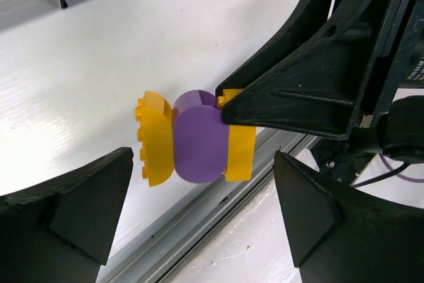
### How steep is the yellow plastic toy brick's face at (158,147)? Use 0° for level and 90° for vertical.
32 degrees.

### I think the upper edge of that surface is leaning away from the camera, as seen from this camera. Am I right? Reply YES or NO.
NO

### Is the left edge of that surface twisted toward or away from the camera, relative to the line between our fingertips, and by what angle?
9 degrees toward.

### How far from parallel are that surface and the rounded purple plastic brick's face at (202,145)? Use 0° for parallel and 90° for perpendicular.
1 degree.

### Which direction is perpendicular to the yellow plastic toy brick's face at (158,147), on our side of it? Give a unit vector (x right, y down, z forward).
x=0.15, y=0.44, z=-0.88

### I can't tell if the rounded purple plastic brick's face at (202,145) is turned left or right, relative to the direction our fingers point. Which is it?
Right.

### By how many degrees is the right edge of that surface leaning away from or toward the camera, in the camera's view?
6 degrees away.

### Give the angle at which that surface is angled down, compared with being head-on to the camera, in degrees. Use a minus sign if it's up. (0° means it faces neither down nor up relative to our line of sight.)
28

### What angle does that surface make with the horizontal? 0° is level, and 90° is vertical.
33 degrees.

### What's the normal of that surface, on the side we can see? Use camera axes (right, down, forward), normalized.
x=0.13, y=0.46, z=-0.88

